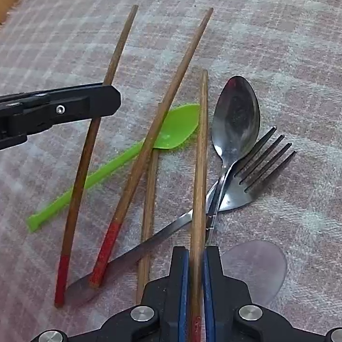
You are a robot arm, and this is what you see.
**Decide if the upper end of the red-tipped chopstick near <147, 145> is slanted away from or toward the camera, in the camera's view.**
Away

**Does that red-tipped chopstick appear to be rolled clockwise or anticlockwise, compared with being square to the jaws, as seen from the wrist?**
Clockwise

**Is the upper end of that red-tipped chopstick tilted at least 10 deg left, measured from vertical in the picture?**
No

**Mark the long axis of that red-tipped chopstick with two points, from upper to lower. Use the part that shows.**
<211, 8> and <93, 287>

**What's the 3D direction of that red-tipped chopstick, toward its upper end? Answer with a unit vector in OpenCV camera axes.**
(0.36, -0.92, 0.17)

